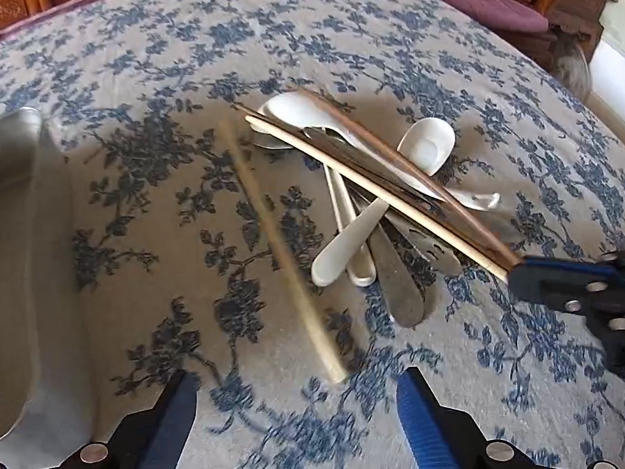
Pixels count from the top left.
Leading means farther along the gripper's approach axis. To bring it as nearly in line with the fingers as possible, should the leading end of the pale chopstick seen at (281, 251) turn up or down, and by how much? Turn it 44 degrees down
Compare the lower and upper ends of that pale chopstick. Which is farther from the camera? Upper
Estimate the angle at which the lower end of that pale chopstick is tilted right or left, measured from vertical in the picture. 25 degrees right
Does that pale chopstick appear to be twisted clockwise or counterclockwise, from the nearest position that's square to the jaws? Counterclockwise
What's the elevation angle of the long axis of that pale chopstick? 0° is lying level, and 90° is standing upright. 0 degrees
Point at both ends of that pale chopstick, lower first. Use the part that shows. (341, 382) and (221, 121)
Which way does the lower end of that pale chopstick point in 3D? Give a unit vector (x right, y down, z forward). (0.39, 0.75, -0.54)
